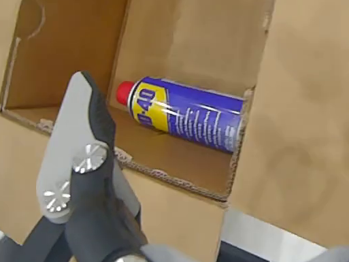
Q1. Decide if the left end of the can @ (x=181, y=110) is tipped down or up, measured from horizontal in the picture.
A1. up

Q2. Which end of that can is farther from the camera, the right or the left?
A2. left

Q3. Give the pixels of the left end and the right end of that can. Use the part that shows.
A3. (x=117, y=89) and (x=241, y=129)

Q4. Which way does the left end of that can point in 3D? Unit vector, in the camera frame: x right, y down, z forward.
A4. x=-0.78, y=-0.30, z=0.54

